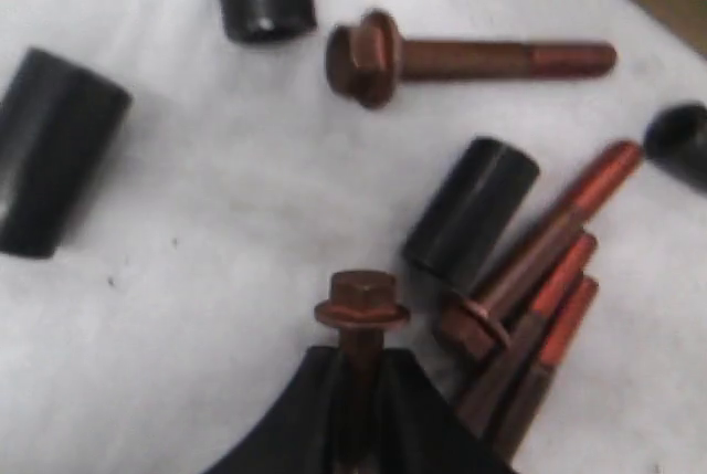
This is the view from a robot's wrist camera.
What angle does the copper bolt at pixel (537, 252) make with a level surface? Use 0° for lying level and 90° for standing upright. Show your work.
Ends: upper (632, 141); lower (452, 354)
Axis, lower to upper (right, down, forward): [0.67, -0.71, 0.22]
Up: [0.34, 0.18, -0.92]
Result: 6 degrees.
